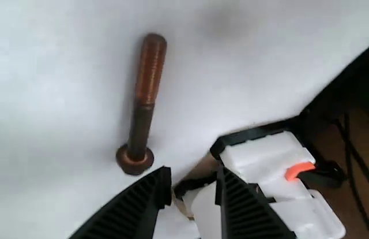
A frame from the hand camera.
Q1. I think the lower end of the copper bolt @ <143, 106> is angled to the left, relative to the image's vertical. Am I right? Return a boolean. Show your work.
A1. Ends: lower <132, 175>; upper <155, 33>
Result: True

